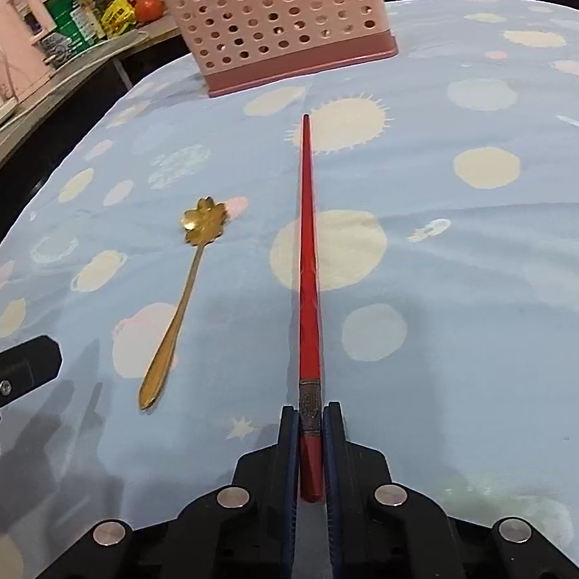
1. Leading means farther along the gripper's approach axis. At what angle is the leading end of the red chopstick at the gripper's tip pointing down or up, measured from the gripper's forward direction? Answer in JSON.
{"direction": "up", "degrees": 37}
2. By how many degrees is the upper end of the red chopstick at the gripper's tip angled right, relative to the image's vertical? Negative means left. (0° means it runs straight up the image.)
-1
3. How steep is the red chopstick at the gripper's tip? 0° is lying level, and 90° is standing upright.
3°.
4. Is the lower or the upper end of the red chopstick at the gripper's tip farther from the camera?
Upper.
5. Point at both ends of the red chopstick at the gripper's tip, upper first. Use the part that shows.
(304,114) and (314,503)
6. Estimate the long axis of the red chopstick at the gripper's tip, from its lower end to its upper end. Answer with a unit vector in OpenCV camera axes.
x=0.01, y=-0.74, z=0.67
